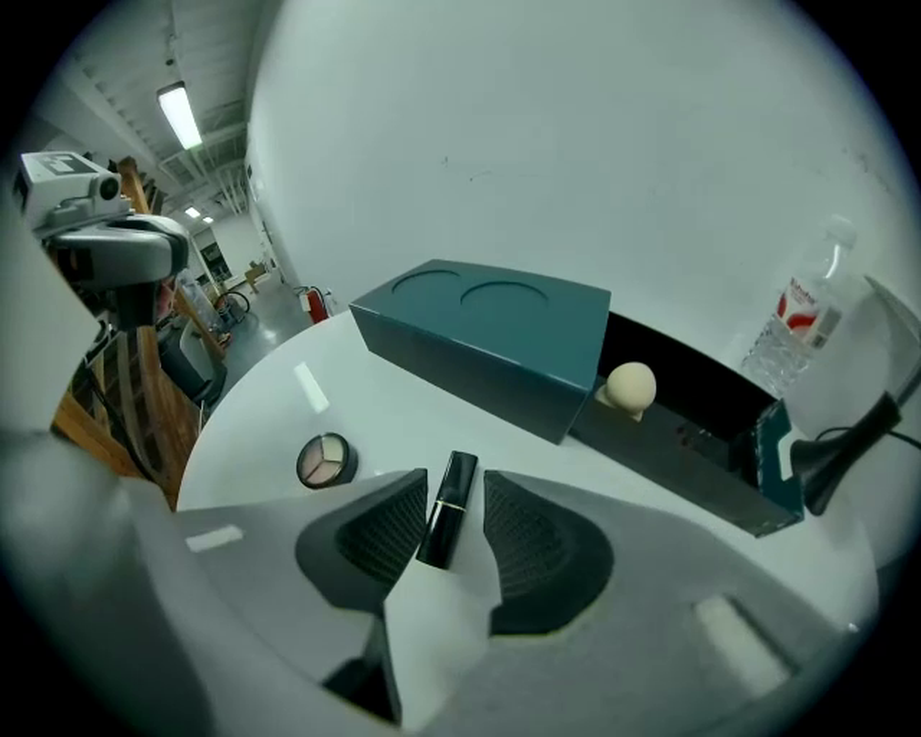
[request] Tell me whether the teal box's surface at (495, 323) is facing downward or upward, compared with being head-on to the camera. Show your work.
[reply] Normal (right, down, forward): (-0.09, -0.70, -0.71)
Result: up
